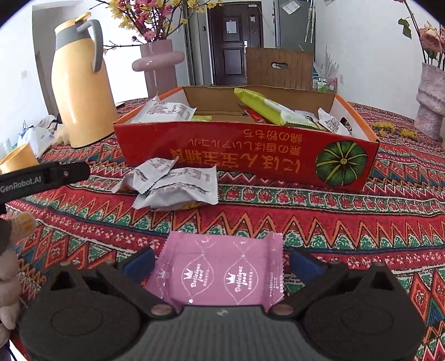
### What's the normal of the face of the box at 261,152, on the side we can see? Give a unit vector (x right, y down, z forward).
x=-0.27, y=0.63, z=-0.73

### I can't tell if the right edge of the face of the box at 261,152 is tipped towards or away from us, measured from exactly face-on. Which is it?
towards us

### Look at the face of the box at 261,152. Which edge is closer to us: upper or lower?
the upper edge

